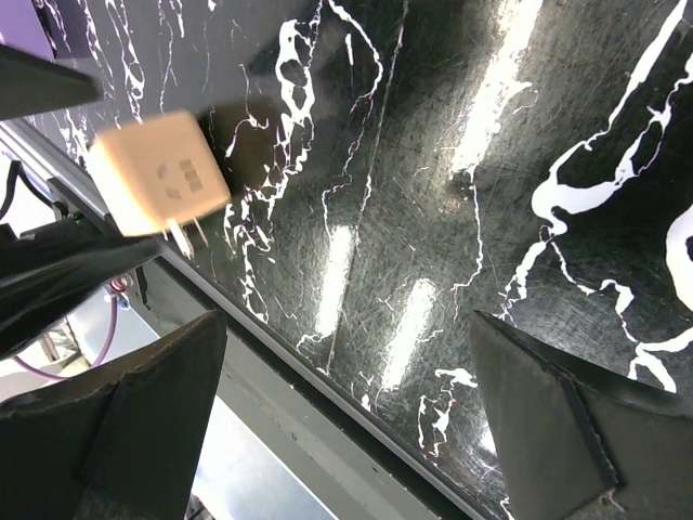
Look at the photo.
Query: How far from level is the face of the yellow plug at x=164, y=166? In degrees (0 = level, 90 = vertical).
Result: 87°
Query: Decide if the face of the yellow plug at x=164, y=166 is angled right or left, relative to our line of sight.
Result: right
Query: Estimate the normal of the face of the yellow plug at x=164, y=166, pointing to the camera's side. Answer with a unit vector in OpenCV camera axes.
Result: [0.65, -0.04, -0.76]
